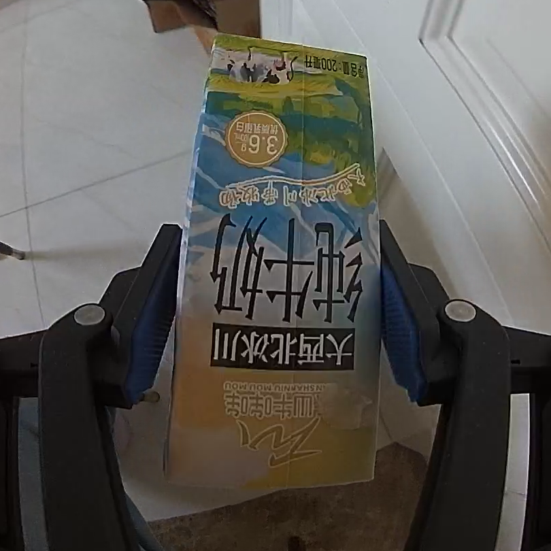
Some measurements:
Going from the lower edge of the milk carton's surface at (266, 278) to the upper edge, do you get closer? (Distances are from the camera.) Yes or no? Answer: No
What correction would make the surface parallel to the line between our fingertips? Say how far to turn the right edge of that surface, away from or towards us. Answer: Turn it towards us by 7°
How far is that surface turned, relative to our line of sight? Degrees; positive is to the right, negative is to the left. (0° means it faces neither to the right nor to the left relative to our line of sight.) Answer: 7
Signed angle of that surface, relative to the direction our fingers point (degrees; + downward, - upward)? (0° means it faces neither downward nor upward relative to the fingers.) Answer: -44
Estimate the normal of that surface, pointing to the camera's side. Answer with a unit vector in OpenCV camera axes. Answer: (0.13, -0.15, -0.98)
